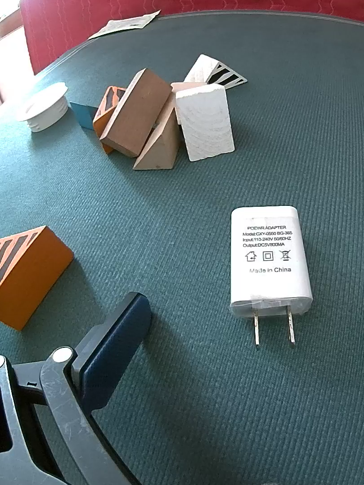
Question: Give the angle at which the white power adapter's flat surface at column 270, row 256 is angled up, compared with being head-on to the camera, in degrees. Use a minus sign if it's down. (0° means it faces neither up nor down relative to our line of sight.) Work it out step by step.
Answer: Normal (right, down, forward): (-0.23, -0.51, -0.83)
Result: 28

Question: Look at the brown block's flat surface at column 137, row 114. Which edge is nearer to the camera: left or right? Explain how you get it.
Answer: Normal (right, down, forward): (0.53, 0.11, -0.84)
Result: left

